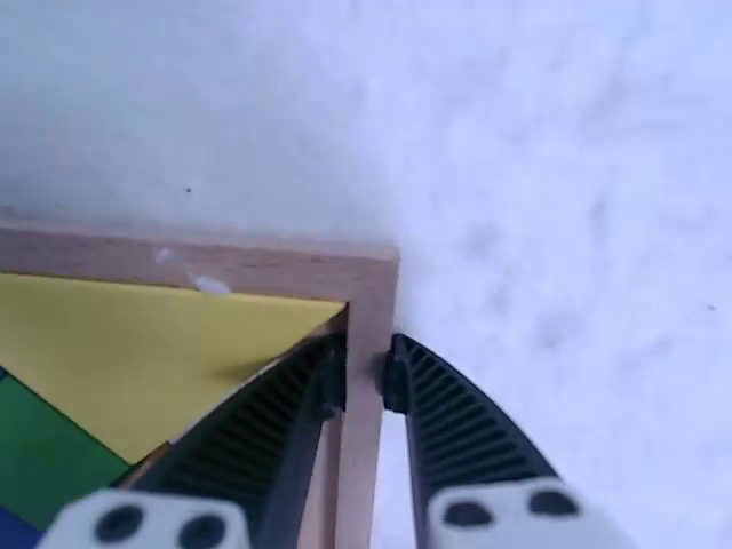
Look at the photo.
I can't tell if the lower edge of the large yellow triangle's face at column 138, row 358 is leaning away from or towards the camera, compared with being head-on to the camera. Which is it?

Away from the camera

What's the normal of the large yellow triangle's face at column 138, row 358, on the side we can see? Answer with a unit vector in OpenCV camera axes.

x=0.02, y=0.49, z=-0.87

